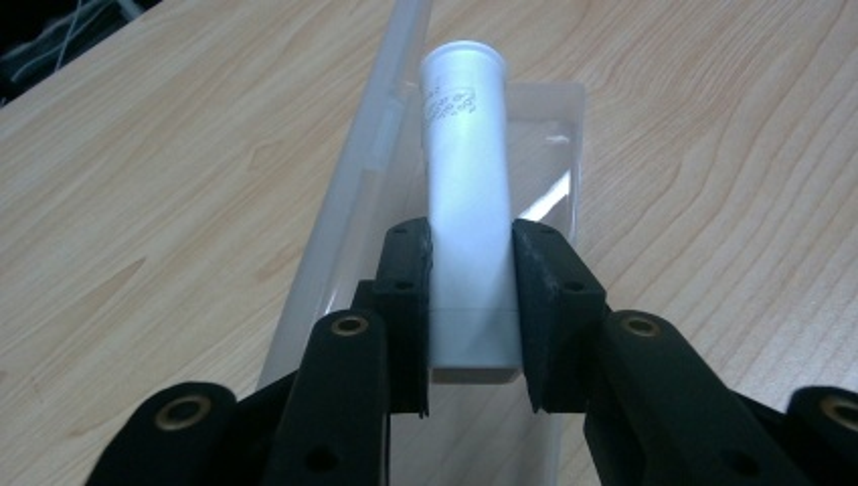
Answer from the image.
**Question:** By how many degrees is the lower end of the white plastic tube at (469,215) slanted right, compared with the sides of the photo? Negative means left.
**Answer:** 3

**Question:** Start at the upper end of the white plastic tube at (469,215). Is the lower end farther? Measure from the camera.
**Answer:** nope

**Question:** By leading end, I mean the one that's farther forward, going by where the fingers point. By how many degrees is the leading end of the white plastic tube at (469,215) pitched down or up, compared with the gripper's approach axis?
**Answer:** up by 52 degrees

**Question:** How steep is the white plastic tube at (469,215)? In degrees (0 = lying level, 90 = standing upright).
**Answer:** 8 degrees

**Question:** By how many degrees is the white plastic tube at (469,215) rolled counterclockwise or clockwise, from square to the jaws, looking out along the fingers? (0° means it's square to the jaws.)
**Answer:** counterclockwise by 1 degree

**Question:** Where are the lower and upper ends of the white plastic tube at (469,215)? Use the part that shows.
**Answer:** (476,382) and (461,41)

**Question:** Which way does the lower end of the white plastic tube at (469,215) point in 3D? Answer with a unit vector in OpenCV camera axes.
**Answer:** (0.01, 0.94, -0.34)

